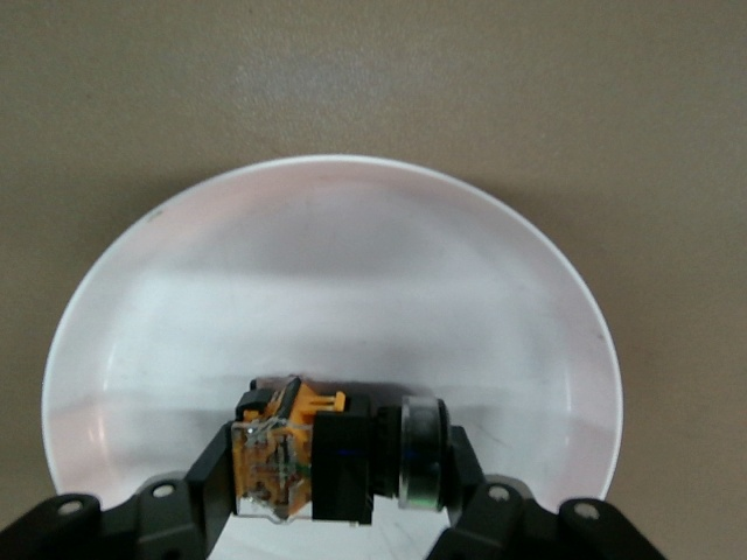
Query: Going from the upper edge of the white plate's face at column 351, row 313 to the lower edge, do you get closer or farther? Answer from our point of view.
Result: farther
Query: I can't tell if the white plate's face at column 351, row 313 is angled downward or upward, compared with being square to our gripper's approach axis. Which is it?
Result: downward
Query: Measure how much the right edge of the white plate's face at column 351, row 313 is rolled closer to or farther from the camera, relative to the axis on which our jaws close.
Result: farther from the camera by 1 degree
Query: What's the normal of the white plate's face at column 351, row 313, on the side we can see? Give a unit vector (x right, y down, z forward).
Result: [0.03, 0.26, -0.97]
